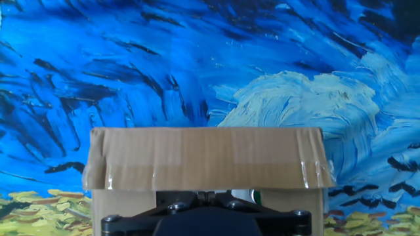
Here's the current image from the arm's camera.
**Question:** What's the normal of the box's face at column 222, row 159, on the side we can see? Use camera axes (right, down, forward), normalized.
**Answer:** (-0.01, -0.45, -0.89)

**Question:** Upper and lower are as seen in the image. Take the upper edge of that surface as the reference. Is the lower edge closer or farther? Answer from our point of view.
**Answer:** closer

